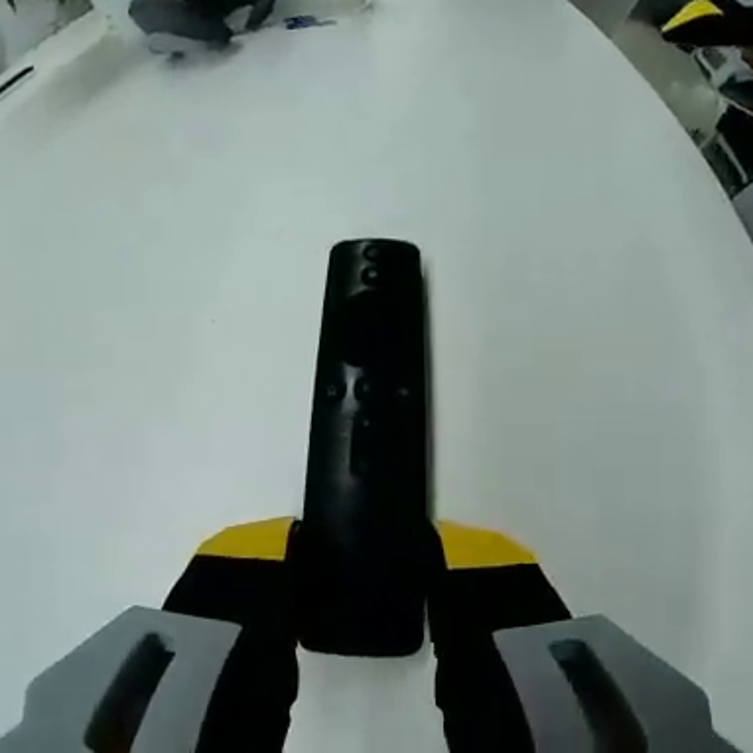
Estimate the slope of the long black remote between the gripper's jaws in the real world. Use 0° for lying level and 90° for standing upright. 4 degrees
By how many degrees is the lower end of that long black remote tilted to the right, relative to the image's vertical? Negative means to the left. -3
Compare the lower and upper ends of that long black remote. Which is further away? upper
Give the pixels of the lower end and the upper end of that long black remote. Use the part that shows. (358, 655) and (380, 240)
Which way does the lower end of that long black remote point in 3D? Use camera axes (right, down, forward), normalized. (-0.05, 0.94, -0.35)
